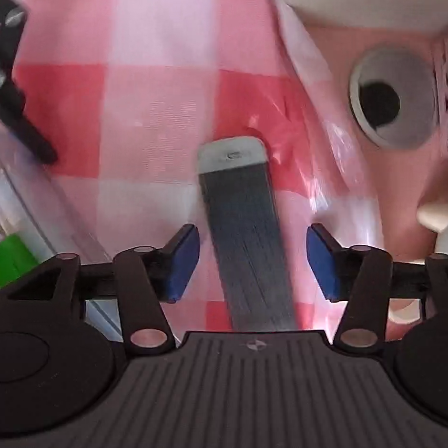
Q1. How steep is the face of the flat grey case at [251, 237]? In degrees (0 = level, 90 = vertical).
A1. 6°

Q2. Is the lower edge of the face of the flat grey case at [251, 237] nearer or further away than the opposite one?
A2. Further away

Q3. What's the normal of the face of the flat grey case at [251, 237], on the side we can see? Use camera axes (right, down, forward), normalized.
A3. (-0.05, 0.15, -0.99)

